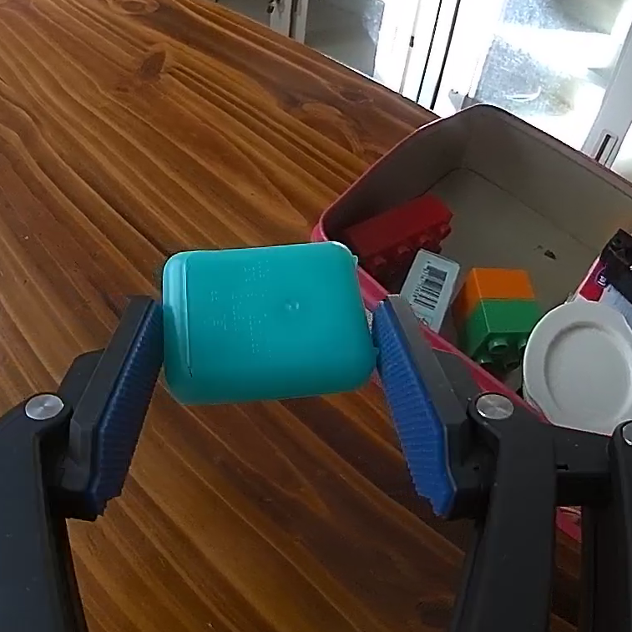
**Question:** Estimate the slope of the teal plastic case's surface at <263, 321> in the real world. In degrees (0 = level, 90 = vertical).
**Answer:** 13 degrees

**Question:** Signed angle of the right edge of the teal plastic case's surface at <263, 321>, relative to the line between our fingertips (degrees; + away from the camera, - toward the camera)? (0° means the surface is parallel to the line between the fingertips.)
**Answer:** 0

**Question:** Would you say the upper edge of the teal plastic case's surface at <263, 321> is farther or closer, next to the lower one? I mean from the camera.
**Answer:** farther

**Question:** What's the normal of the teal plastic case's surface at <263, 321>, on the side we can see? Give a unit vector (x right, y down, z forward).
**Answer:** (0.11, -0.35, -0.93)

